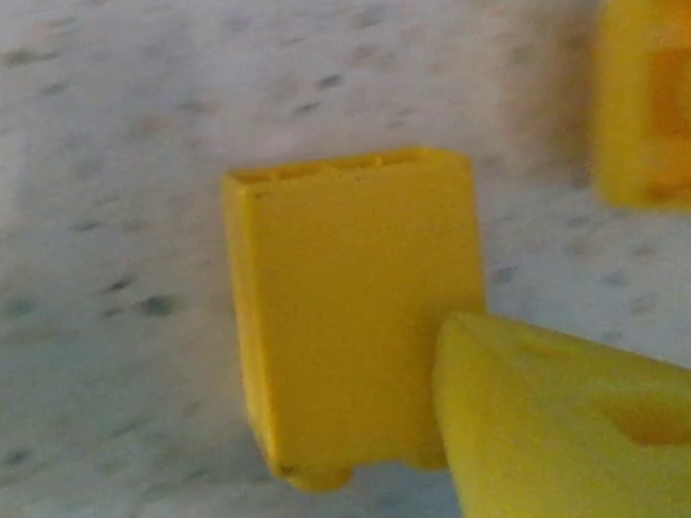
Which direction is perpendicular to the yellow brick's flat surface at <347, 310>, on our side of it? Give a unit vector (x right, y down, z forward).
x=0.29, y=0.19, z=-0.94
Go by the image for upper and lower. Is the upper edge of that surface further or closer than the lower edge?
Closer
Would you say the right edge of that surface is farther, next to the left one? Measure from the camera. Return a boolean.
True
